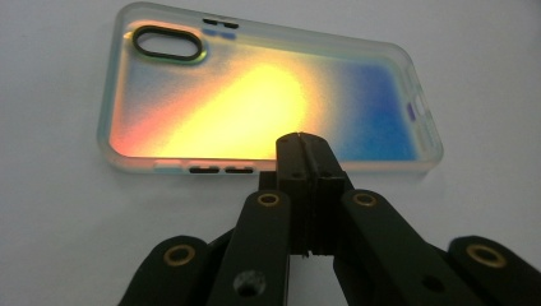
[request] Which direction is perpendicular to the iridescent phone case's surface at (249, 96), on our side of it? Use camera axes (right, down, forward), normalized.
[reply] (0.26, -0.34, -0.90)
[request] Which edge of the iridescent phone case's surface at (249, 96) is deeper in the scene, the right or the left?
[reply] The right edge
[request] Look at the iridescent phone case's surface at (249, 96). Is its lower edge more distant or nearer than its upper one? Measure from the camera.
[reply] Nearer
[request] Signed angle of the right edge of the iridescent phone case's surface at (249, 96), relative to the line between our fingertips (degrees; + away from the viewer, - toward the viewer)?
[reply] 15
